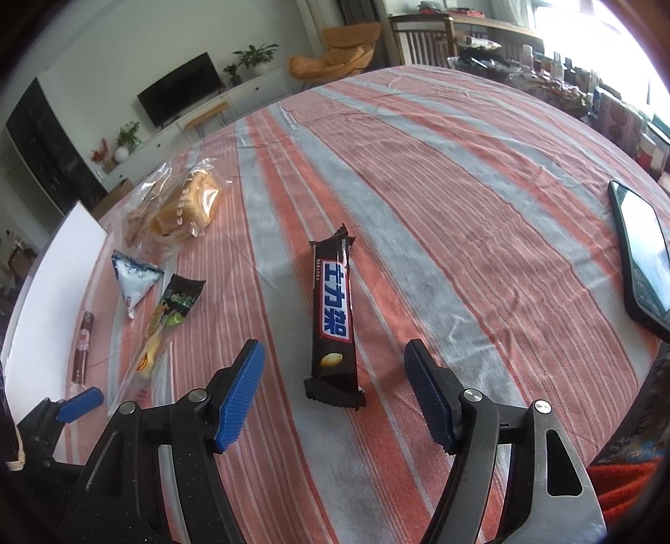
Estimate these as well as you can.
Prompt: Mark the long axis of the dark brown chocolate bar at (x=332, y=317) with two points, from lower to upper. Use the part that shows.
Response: (x=333, y=409) and (x=331, y=224)

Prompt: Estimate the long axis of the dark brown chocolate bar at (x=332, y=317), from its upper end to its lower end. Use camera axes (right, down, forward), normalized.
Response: [0.02, 0.80, -0.61]

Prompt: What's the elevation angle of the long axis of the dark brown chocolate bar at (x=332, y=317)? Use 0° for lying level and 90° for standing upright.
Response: 1 deg.

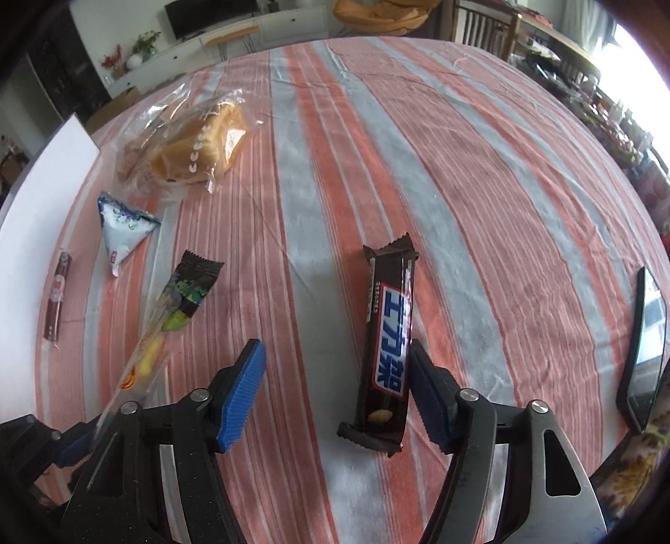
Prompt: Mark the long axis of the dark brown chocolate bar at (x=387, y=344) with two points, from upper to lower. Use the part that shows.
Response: (x=393, y=232) and (x=373, y=454)

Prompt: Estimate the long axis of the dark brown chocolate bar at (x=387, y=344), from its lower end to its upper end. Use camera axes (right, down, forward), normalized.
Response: [0.14, -0.89, 0.43]

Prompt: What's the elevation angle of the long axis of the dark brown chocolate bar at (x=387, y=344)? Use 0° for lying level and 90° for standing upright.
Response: 1 deg.

